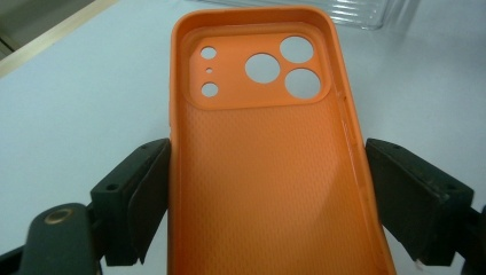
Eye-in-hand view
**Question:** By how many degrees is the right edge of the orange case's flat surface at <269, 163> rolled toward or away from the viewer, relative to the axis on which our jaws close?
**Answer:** Away by 1 deg

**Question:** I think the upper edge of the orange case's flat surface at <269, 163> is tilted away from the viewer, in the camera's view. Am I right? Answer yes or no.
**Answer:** Yes

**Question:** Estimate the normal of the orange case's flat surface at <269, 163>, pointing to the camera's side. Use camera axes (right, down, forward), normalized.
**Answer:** x=0.01, y=-0.31, z=-0.95

